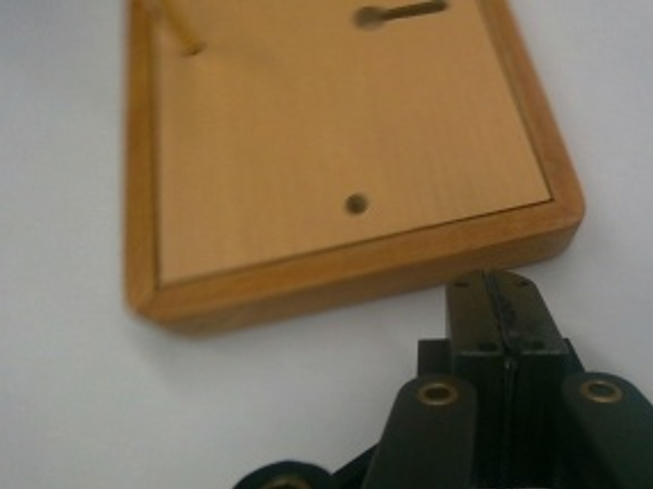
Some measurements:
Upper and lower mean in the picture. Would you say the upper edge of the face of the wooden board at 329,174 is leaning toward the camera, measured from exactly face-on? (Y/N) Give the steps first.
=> Normal (right, down, forward): [-0.22, -0.42, -0.88]
Result: N
